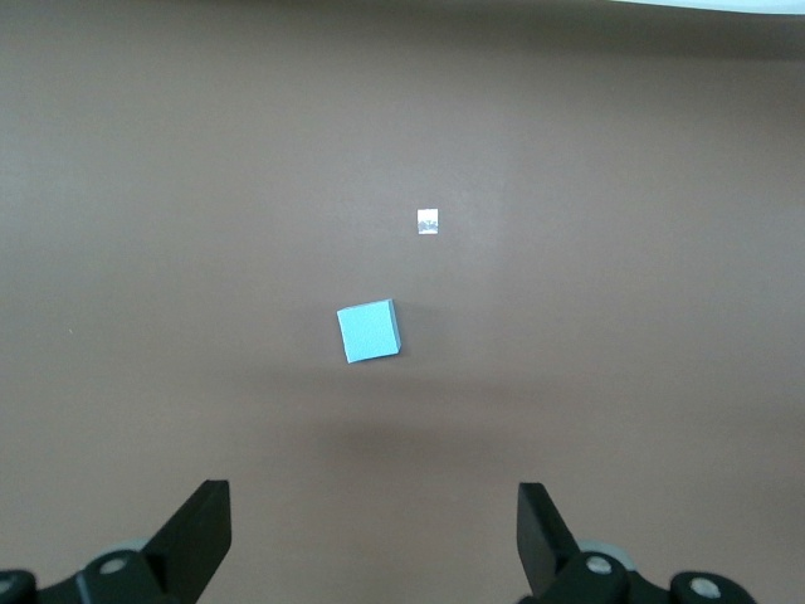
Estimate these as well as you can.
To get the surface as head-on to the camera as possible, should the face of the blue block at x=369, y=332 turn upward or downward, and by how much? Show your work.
Normal (right, down, forward): x=-0.05, y=0.06, z=-1.00
Result: Turn it 7° upward
